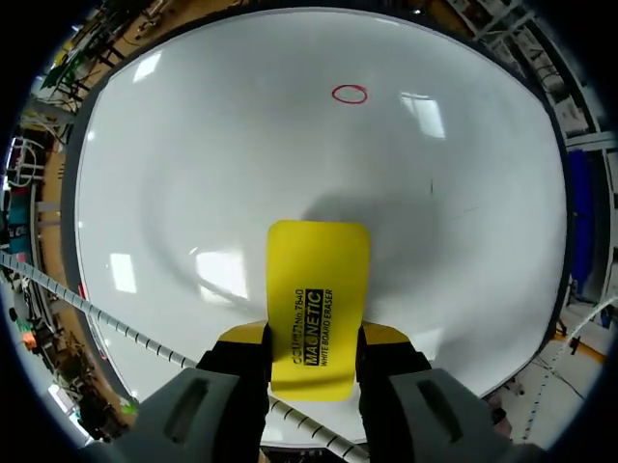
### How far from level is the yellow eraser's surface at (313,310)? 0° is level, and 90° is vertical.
9 degrees

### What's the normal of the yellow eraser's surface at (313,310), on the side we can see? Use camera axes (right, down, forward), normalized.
(-0.02, -0.09, -1.00)

